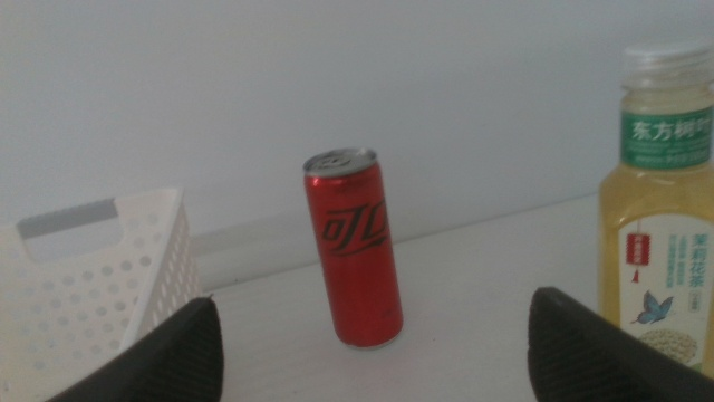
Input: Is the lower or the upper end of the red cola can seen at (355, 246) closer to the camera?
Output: the upper end
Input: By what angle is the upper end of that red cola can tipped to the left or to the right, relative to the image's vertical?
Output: to the left by 8 degrees
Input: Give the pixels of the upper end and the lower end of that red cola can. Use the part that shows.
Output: (340, 149) and (369, 348)
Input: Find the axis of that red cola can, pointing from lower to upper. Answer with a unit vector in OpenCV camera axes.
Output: [-0.12, -0.90, -0.41]
